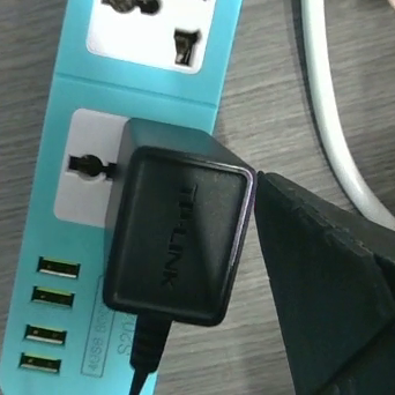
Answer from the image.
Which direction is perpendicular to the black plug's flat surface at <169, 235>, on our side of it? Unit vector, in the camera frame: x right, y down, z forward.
[0.15, 0.25, -0.96]
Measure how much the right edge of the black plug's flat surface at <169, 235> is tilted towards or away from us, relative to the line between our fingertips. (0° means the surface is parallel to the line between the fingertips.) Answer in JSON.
{"direction": "none", "degrees": 0}
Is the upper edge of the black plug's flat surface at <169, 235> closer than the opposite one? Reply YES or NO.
YES
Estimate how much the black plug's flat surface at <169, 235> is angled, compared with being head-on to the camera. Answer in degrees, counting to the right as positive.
6
